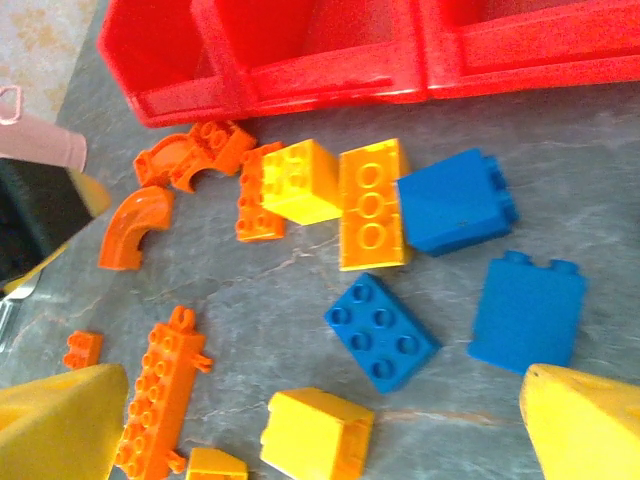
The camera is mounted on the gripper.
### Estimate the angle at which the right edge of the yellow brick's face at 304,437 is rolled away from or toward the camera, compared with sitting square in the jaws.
32° toward the camera

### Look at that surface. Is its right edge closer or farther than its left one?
closer

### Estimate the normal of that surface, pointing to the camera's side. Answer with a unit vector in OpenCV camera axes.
[-0.55, -0.21, -0.81]

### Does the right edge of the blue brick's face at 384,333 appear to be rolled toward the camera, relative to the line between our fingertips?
yes

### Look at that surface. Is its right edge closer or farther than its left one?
closer

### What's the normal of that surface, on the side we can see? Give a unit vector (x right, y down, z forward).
[-0.52, -0.23, -0.82]

